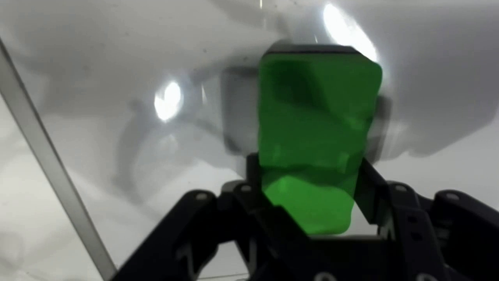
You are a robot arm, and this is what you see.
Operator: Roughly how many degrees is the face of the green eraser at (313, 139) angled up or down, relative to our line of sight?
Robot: Down by 24°
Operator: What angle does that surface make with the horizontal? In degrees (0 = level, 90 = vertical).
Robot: 3°
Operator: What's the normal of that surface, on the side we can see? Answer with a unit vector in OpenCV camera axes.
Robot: (-0.04, 0.41, -0.91)
